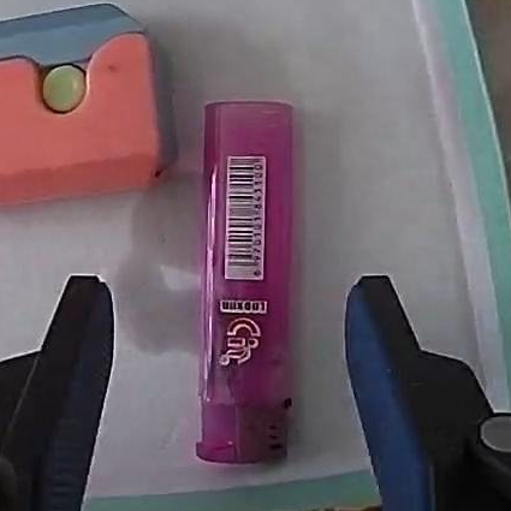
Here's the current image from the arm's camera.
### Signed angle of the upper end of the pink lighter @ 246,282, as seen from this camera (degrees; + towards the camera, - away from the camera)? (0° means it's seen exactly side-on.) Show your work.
Ends: upper 246,101; lower 245,462
Axis, lower to upper (right, down, forward): (0.00, -1.00, -0.06)
Result: 6

